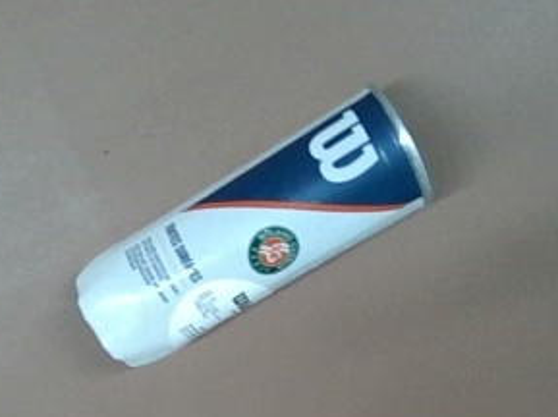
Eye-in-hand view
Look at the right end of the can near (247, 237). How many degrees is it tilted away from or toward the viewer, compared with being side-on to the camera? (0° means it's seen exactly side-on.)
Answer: Toward by 3 degrees
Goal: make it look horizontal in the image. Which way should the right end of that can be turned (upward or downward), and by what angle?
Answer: Turn it down by 32 degrees
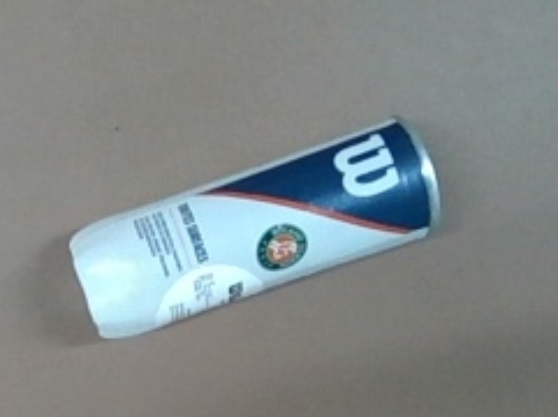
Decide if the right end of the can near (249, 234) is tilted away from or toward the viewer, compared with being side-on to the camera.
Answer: Away
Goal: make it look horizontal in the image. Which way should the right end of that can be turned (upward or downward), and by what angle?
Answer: Turn it down by 19 degrees
